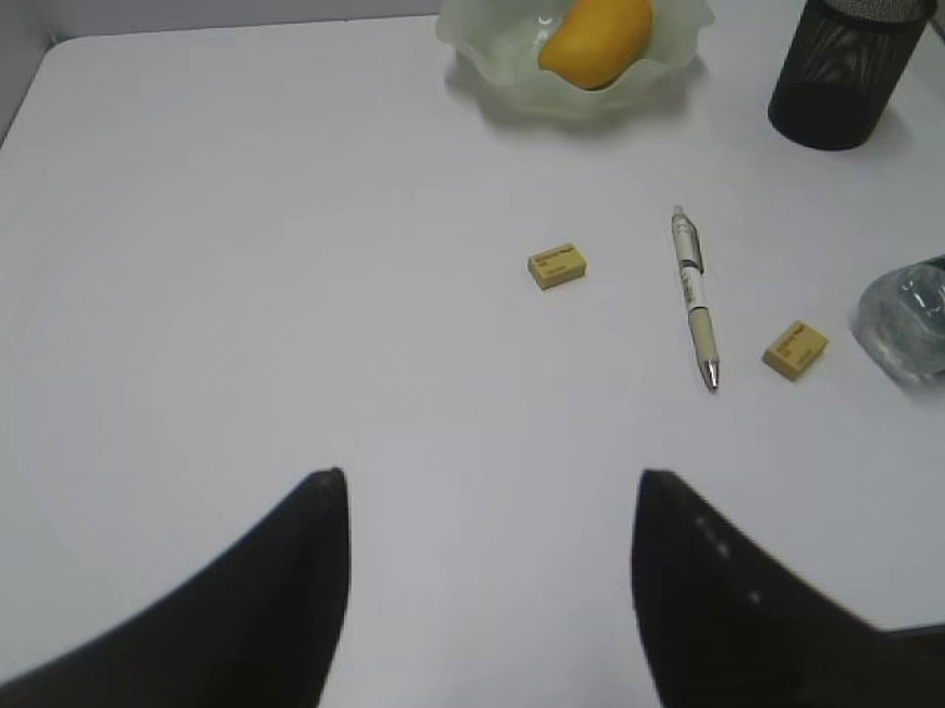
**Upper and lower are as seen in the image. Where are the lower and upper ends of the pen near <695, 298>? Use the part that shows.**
<712, 391> and <680, 206>

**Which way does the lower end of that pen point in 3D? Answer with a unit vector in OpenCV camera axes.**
[-0.06, 0.80, -0.59]

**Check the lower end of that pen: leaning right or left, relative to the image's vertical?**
Right

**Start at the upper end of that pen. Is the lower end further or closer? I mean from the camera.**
Closer

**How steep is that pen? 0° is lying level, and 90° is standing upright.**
0 degrees

